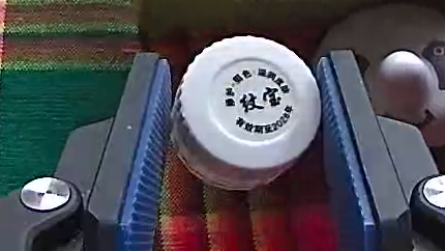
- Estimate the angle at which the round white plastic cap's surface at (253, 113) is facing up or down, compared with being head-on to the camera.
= 18 degrees up
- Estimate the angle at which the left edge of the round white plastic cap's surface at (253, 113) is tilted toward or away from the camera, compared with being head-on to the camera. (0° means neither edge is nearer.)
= 6 degrees toward the camera
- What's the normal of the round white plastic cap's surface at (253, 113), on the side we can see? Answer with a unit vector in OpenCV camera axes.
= x=0.06, y=-0.28, z=-0.96
